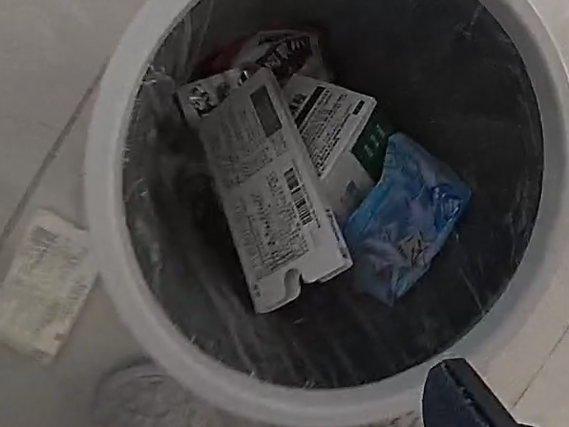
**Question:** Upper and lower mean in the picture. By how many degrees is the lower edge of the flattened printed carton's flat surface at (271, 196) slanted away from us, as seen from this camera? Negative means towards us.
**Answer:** -10

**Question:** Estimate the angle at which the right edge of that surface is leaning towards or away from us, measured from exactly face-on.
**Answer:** 36° towards us

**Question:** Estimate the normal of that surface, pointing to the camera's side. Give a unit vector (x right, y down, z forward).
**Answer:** x=-0.56, y=-0.12, z=-0.82

